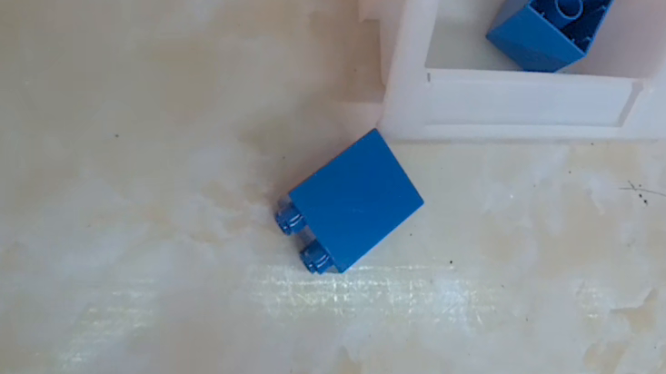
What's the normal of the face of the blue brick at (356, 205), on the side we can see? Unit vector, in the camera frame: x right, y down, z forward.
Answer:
[0.20, -0.10, -0.97]
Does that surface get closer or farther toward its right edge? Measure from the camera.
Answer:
farther
